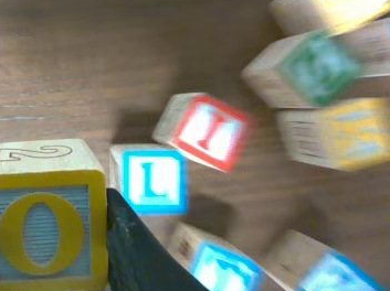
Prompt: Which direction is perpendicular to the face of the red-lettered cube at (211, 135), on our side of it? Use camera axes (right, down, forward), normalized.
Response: [0.42, 0.10, -0.90]

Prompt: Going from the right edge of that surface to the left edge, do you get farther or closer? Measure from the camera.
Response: Closer

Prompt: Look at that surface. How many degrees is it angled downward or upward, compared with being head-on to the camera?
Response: 5° downward

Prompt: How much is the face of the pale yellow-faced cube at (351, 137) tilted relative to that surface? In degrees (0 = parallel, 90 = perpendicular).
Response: 7°

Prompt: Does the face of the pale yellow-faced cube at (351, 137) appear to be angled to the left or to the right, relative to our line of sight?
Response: To the right

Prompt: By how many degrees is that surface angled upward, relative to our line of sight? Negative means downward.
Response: -10

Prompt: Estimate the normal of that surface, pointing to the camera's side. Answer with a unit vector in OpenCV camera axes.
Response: [0.34, 0.18, -0.92]

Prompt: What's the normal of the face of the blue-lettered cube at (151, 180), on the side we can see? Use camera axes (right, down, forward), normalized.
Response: [0.42, 0.10, -0.90]

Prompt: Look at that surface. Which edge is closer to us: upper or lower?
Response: The upper edge

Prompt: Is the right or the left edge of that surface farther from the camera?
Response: The right edge

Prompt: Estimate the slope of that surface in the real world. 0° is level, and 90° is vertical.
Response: 0°

